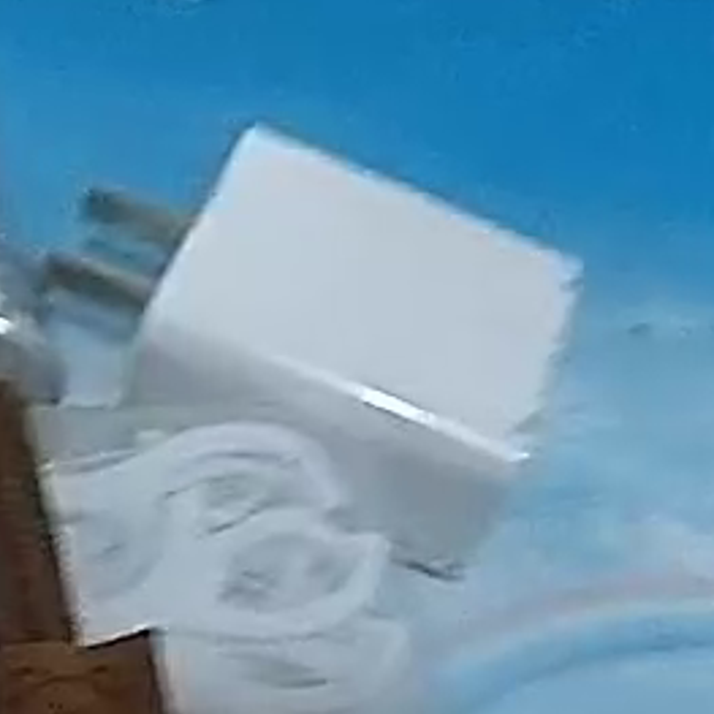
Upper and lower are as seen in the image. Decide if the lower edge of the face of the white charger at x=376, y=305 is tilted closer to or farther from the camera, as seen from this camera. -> Closer to the camera
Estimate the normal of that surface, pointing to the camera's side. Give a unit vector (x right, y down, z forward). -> (0.26, -0.60, -0.75)
